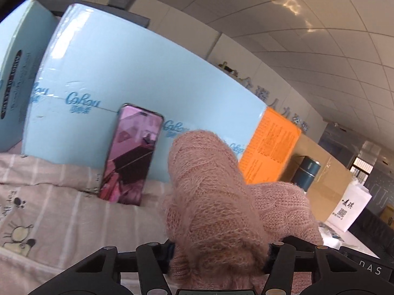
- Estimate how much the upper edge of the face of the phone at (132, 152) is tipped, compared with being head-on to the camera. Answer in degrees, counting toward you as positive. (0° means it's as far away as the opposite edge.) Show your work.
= Normal (right, down, forward): x=0.52, y=0.10, z=-0.85
Result: 6
